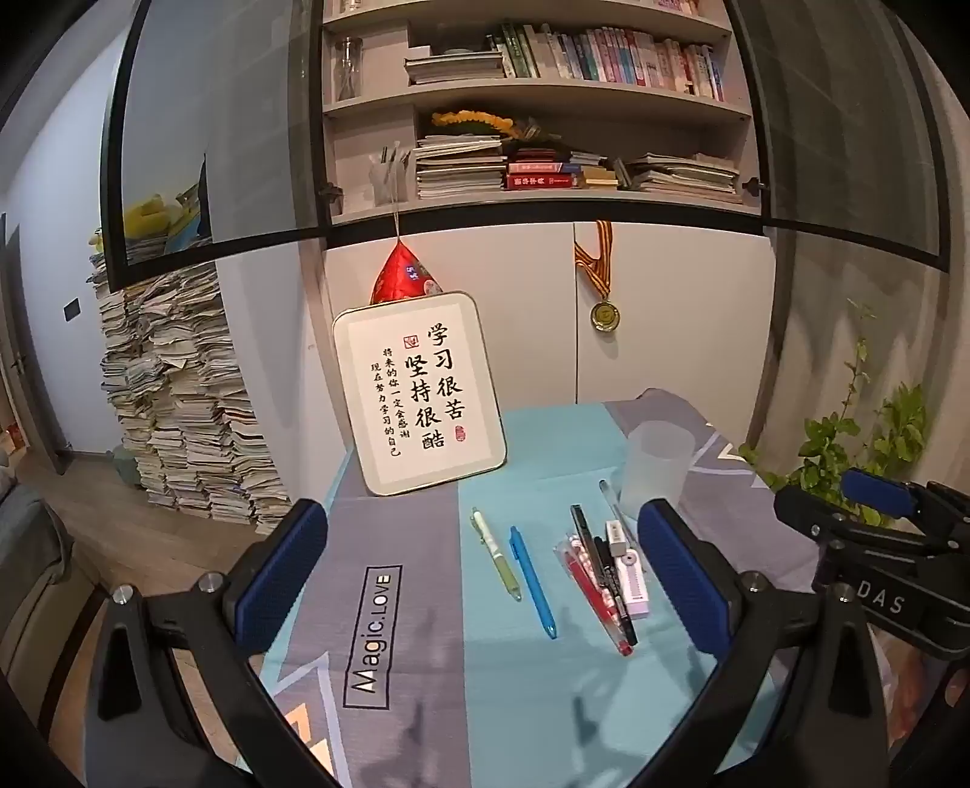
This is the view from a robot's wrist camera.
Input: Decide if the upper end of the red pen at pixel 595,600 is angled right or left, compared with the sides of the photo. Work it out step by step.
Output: Ends: upper 560,544; lower 629,655
Result: Left.
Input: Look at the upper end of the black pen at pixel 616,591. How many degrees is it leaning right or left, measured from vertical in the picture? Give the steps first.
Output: Ends: upper 598,536; lower 632,645
Result: 18 degrees left.
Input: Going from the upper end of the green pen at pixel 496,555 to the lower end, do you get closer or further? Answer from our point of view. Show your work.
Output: Ends: lower 520,600; upper 472,508
Axis, upper to lower (right, down, forward): (0.35, 0.42, -0.84)
Result: Closer.
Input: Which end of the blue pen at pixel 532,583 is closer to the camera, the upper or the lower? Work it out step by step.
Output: Ends: lower 555,638; upper 510,527
Axis, upper to lower (right, down, forward): (0.22, 0.42, -0.88)
Result: Lower.
